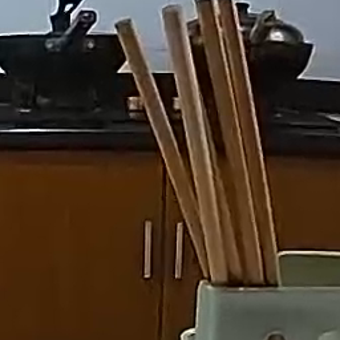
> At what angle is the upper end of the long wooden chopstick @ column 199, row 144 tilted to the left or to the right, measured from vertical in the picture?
10° left
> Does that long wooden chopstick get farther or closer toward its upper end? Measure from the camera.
Closer
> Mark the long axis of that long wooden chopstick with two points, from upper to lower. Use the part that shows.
column 173, row 6 and column 221, row 284
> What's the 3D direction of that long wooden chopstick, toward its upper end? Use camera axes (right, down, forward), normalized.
x=-0.16, y=-0.84, z=-0.52
